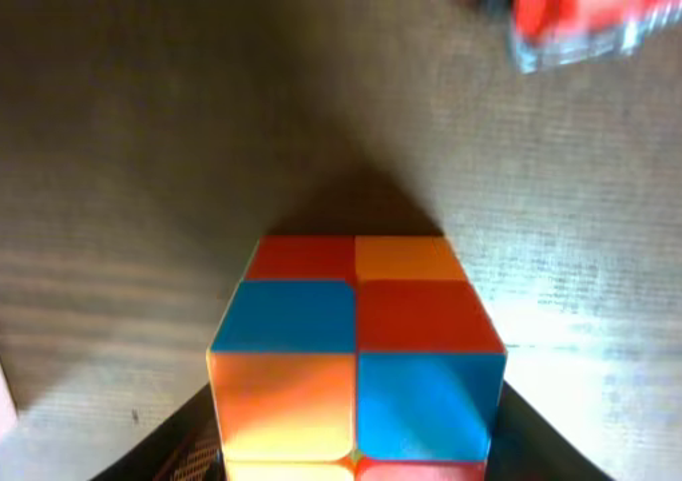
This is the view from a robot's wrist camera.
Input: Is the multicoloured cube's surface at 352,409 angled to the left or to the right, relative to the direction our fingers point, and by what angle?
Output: To the left by 1°
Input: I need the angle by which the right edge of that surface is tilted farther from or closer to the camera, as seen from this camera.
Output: 0°
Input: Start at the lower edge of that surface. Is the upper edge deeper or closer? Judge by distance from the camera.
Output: Closer
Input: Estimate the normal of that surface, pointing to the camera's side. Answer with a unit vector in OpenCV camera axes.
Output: x=-0.02, y=0.37, z=-0.93
